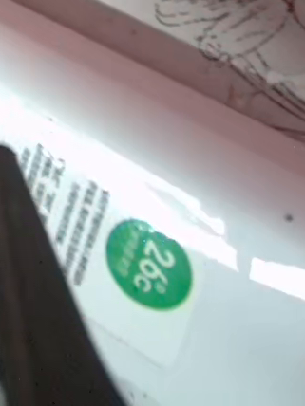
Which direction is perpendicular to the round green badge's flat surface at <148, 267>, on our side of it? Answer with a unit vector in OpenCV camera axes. (-0.19, 0.50, -0.84)
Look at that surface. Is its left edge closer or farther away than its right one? Farther away.
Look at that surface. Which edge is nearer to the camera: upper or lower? The upper edge.
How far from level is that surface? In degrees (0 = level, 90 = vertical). 3°.
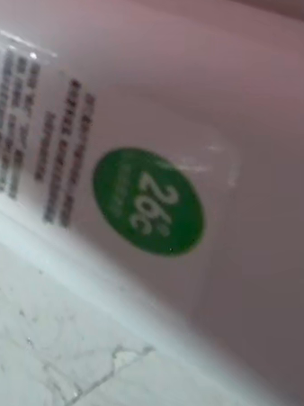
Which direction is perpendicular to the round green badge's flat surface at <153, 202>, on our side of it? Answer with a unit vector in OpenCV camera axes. (-0.33, 0.45, -0.83)
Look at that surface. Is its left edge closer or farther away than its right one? Farther away.
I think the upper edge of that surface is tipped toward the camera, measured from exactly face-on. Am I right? Yes.
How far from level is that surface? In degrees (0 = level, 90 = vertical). 1°.
